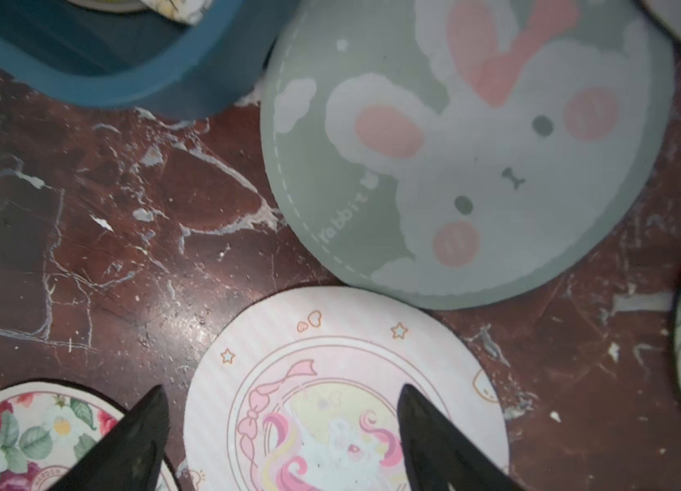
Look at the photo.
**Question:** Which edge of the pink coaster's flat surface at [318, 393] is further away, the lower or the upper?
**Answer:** the lower edge

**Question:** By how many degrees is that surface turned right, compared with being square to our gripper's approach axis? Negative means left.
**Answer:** -8

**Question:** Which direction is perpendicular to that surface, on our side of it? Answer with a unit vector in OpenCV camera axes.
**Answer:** x=0.07, y=0.12, z=-0.99

